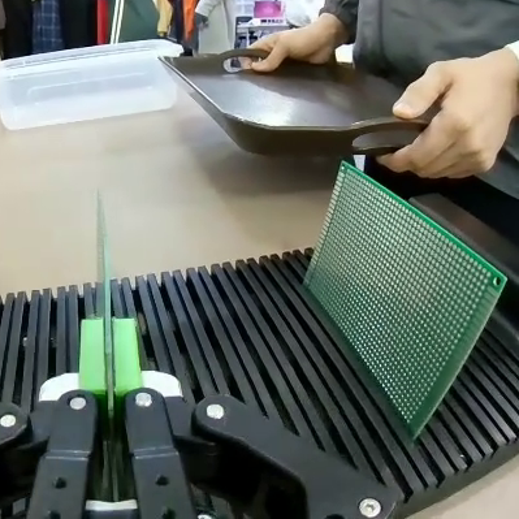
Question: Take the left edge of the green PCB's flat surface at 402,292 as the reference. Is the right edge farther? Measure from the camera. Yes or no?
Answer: No

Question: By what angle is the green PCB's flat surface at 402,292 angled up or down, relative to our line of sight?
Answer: 1° up

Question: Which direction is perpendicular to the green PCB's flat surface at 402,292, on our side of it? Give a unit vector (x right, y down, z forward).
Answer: (-0.89, -0.06, -0.45)

